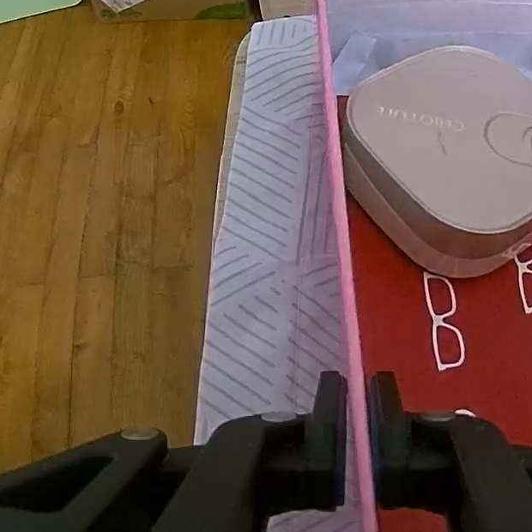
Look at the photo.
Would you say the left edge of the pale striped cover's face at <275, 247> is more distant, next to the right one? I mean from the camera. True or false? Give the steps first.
Normal (right, down, forward): x=-0.29, y=-0.45, z=-0.85
Result: true
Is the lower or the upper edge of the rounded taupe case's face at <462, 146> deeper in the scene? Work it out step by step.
Normal (right, down, forward): x=0.02, y=-0.46, z=-0.89
Result: the upper edge
